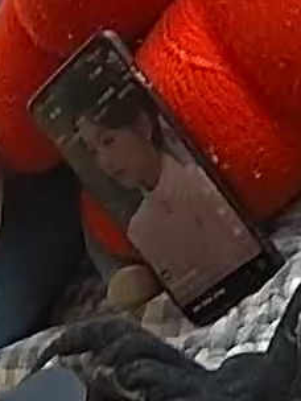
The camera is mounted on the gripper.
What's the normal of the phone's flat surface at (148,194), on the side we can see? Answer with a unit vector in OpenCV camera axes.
[-0.48, 0.34, -0.81]
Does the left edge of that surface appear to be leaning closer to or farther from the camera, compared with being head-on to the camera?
Farther.
